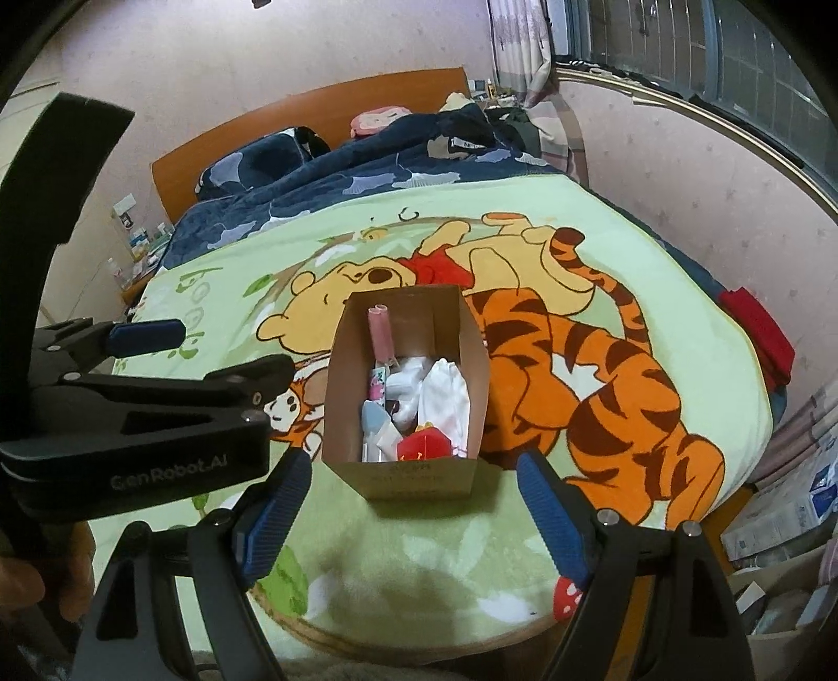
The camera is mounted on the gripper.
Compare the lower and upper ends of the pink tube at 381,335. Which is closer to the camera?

upper

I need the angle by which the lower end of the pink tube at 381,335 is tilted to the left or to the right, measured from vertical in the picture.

9° right

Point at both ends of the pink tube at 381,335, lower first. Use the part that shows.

386,365 and 376,304

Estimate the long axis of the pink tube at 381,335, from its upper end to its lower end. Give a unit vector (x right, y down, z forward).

(0.06, 0.81, 0.59)

